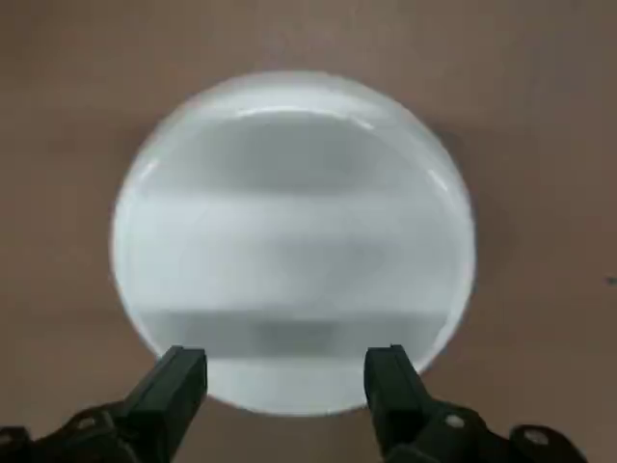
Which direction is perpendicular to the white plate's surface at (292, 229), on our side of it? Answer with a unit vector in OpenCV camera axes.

[-0.04, 0.32, -0.95]

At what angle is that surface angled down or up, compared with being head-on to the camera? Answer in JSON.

{"direction": "down", "degrees": 18}

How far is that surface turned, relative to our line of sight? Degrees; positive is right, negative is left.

-5

